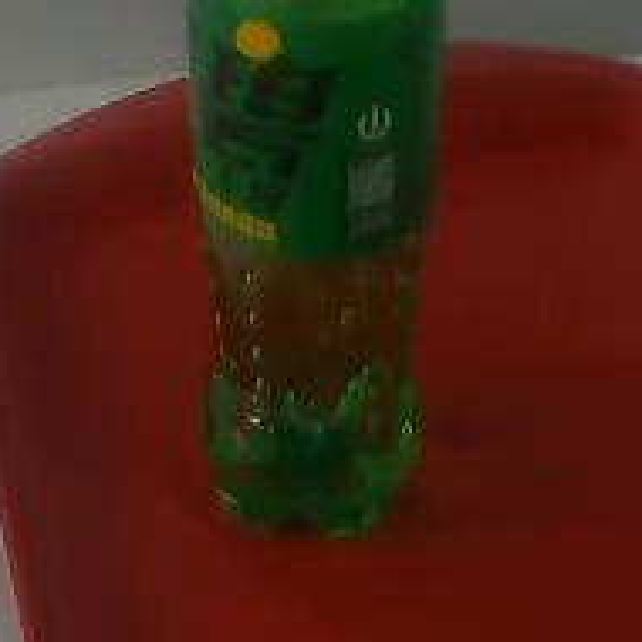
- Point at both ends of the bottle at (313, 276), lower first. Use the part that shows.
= (309, 531) and (318, 0)
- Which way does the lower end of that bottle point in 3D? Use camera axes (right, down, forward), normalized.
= (-0.01, 0.74, 0.67)
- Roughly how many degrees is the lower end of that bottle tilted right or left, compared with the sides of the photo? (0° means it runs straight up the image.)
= left by 1 deg
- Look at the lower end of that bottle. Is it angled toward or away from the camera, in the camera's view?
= away
